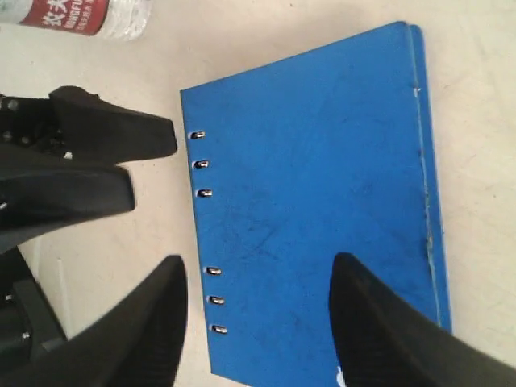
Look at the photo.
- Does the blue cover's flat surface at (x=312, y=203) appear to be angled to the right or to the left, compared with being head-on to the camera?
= Left.
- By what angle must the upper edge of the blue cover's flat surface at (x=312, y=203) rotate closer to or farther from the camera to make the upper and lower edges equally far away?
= Turn it 9 degrees farther from the camera.
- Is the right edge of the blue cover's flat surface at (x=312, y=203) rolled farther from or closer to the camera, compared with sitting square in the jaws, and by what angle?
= 42 degrees closer.
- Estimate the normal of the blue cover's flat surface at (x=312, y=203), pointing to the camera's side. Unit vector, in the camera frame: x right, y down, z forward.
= [-0.65, 0.11, -0.75]
